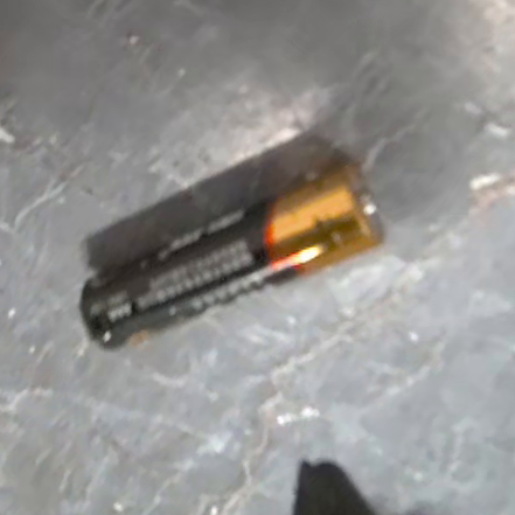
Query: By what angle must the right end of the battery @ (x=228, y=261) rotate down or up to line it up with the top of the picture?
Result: turn it down by 22 degrees
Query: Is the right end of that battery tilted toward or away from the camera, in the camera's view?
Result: toward the camera
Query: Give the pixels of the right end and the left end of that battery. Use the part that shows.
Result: (x=373, y=202) and (x=84, y=320)
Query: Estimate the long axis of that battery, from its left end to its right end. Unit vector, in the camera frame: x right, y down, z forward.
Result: [0.85, -0.33, -0.41]
